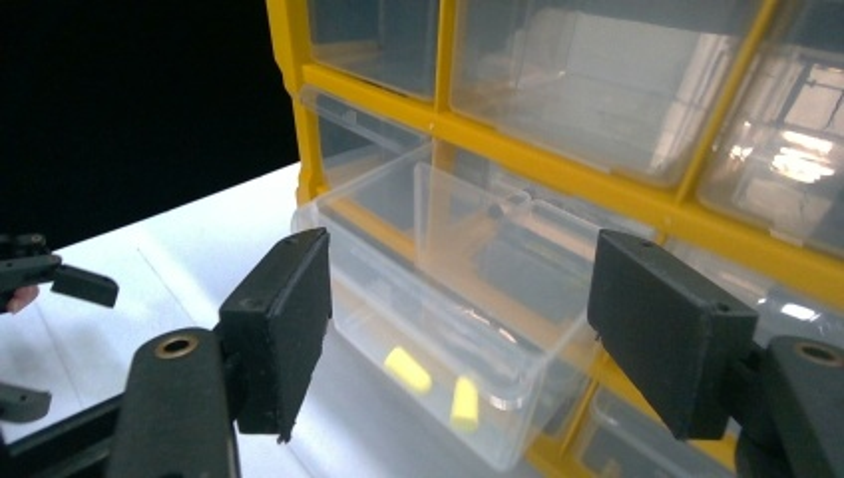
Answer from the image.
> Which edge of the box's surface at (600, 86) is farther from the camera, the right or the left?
The left edge.
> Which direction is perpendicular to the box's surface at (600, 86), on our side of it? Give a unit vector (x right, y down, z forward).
[-0.67, 0.37, -0.65]
